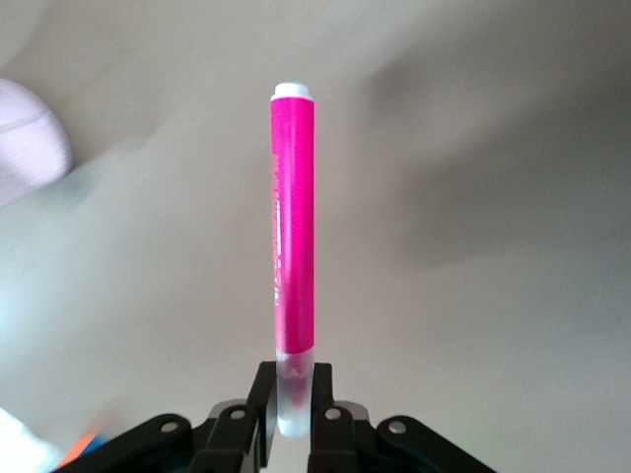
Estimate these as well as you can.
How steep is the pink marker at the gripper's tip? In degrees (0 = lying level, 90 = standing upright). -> 17 degrees.
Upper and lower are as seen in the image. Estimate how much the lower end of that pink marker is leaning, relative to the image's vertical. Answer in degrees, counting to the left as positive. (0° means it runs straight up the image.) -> -1
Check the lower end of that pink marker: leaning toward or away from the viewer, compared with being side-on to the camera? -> Away.
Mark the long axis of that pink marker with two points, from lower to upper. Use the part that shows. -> (295, 437) and (292, 83)
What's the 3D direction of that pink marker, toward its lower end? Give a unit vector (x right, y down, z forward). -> [-0.01, 0.96, 0.29]
